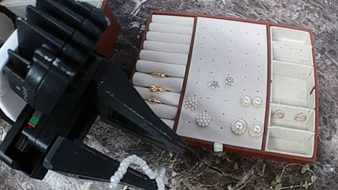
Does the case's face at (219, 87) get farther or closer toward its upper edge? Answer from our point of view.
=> farther
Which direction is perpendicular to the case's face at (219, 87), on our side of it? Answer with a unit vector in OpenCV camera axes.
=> [-0.10, -0.37, -0.92]
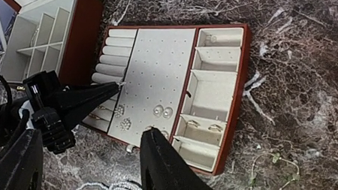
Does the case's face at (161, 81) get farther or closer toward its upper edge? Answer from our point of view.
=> farther
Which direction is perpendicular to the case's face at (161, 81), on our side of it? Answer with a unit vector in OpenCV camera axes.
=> [-0.49, -0.20, -0.85]
